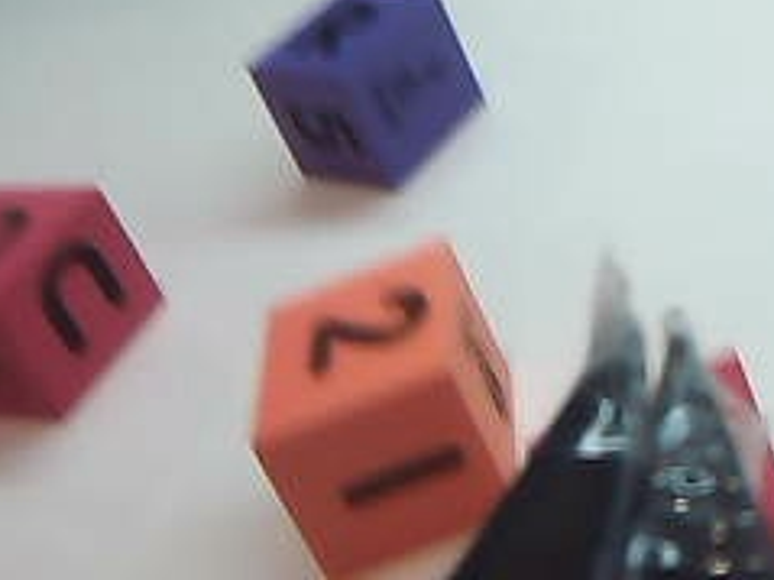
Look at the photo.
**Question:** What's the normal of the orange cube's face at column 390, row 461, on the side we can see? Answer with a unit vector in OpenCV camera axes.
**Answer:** x=-0.01, y=0.61, z=-0.79

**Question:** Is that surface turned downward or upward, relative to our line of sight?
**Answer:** Down.

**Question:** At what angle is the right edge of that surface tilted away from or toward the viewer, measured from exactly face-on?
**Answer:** 1 degree away.

